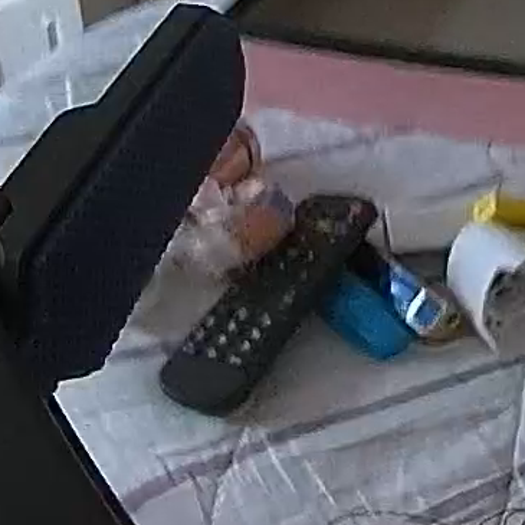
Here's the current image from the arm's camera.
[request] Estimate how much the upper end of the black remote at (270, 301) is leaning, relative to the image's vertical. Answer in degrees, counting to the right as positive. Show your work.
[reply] Ends: upper (359, 192); lower (182, 406)
Result: 40
